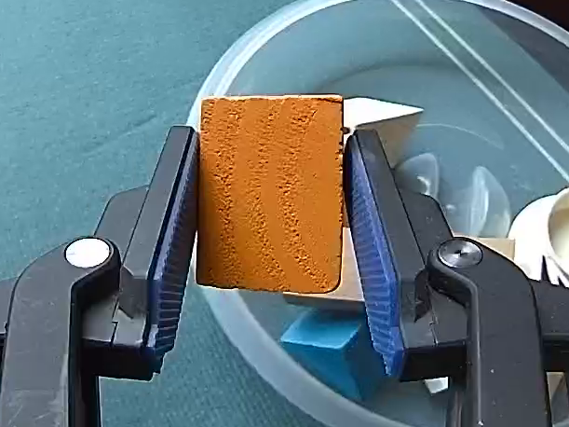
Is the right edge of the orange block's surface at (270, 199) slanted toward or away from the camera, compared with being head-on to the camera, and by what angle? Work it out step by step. Normal (right, down, forward): x=-0.05, y=0.13, z=-0.99
Result: 4° toward.
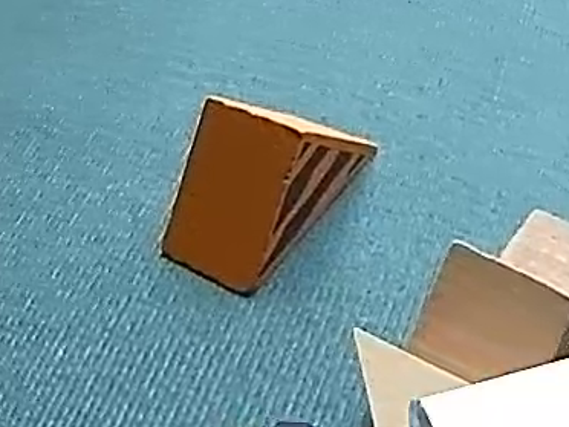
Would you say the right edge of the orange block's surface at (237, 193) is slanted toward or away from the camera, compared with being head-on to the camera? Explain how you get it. Normal (right, down, forward): x=-0.47, y=-0.04, z=-0.88
Result: Toward.
